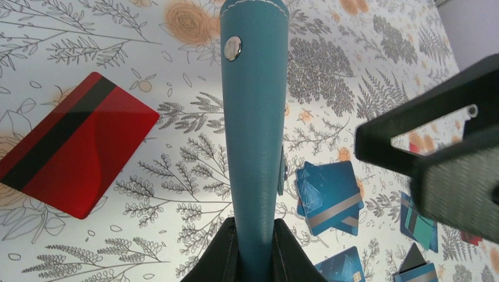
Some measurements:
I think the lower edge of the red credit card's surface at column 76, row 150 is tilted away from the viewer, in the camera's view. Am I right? no
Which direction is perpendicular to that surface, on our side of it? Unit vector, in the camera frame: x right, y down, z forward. (0.51, -0.26, -0.82)
